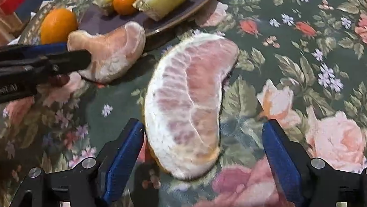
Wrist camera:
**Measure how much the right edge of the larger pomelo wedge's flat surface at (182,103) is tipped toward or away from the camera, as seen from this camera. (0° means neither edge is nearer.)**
6° away

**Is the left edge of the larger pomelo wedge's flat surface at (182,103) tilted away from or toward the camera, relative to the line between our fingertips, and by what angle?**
10° toward

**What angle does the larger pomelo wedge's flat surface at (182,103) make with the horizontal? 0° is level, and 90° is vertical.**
20°

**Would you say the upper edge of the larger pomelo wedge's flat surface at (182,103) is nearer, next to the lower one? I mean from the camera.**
no

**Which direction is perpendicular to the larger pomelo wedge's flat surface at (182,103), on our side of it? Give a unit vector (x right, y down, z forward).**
x=0.10, y=-0.44, z=-0.89

